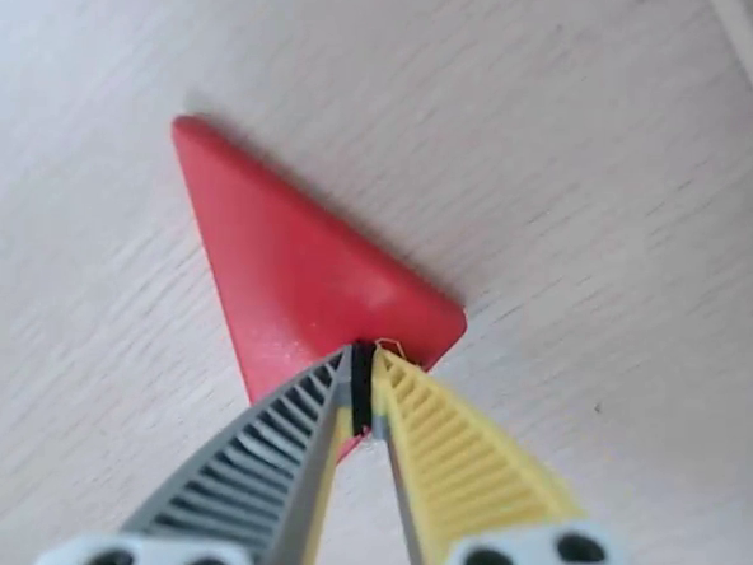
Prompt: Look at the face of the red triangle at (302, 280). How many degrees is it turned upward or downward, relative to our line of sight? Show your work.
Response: Normal (right, down, forward): [-0.04, 0.46, -0.89]
Result: 28° down

